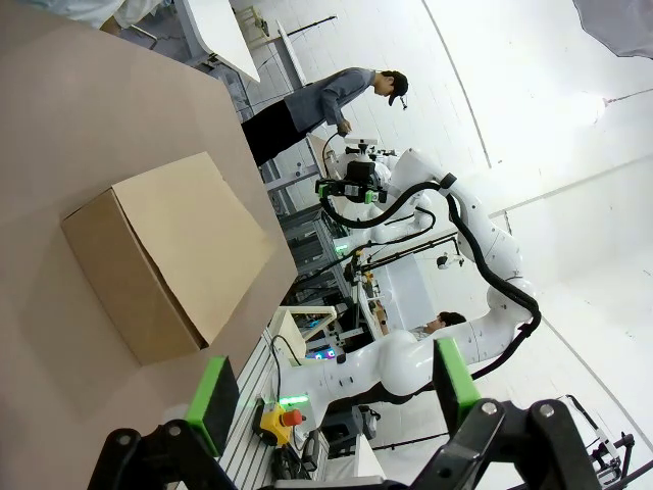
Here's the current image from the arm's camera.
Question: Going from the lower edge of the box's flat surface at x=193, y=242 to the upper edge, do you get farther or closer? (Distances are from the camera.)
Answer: farther

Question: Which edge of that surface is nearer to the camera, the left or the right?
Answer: left

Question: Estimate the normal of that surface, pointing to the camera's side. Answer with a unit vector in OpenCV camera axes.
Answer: [0.90, -0.39, -0.21]

